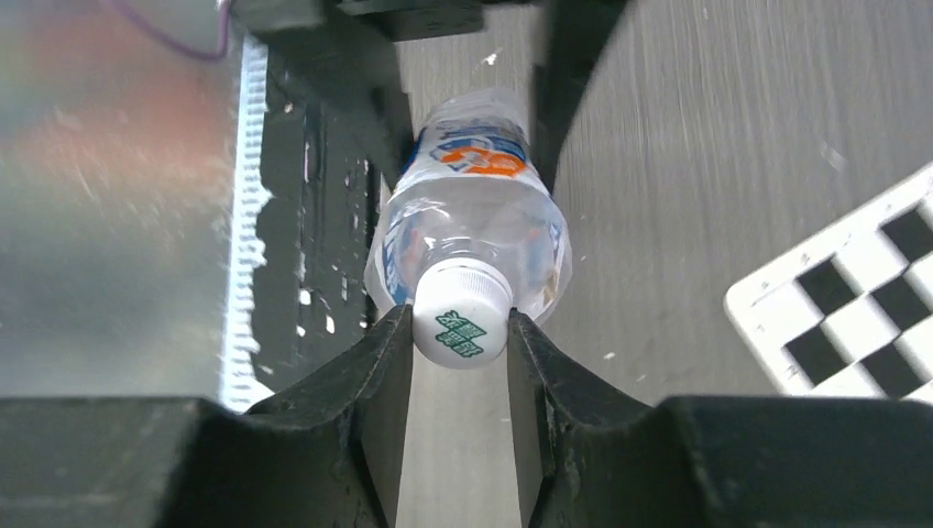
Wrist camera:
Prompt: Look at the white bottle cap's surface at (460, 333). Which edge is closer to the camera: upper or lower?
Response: Upper.

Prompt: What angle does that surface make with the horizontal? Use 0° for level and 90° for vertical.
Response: 39 degrees.

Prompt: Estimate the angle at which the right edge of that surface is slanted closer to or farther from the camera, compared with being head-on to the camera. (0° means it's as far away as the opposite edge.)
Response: Closer by 6 degrees.

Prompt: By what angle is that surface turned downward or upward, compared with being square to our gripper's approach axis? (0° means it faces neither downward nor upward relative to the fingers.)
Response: Up by 19 degrees.

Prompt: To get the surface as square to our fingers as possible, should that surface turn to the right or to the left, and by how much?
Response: Turn it right by 4 degrees.

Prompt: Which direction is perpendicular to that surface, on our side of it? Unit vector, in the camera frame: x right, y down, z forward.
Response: [-0.07, 0.51, -0.86]

